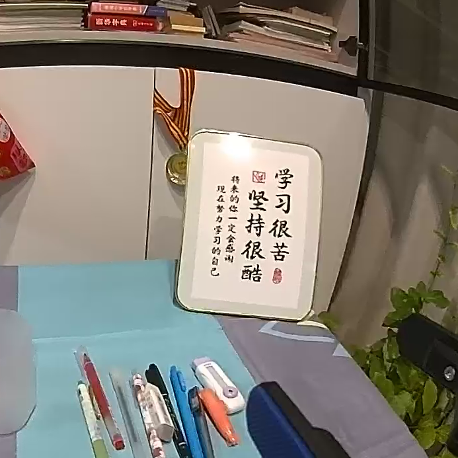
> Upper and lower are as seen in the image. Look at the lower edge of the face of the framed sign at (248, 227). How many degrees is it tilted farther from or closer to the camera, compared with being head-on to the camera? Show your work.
Normal (right, down, forward): [0.15, -0.07, -0.99]
Result: 4° closer
